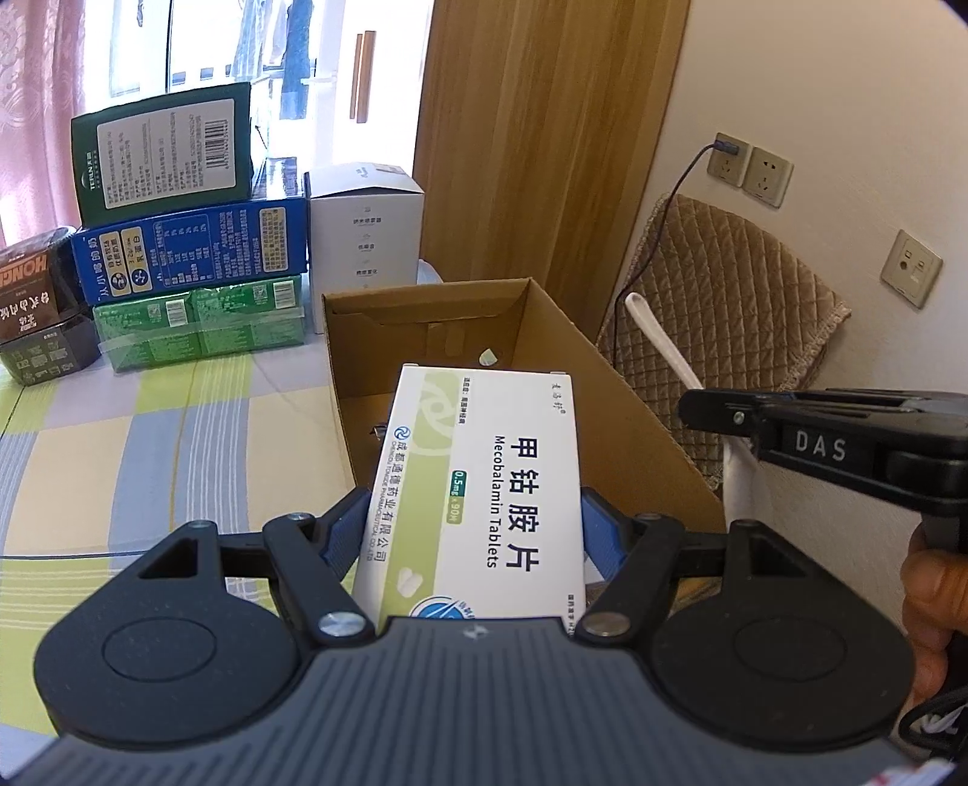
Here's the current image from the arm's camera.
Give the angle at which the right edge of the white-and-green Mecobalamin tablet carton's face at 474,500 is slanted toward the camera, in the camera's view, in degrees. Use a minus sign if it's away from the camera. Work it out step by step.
Normal (right, down, forward): x=0.04, y=-0.66, z=-0.75
Result: -1
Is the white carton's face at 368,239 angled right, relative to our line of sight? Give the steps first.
Normal (right, down, forward): x=0.41, y=0.63, z=-0.66
Result: Yes.
